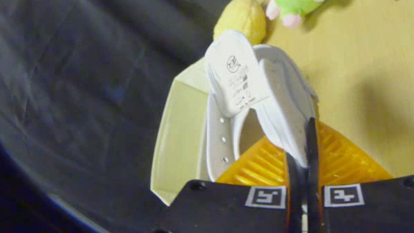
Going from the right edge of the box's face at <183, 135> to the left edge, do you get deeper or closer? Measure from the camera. closer
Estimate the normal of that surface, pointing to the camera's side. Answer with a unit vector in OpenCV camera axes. x=0.36, y=-0.15, z=-0.92
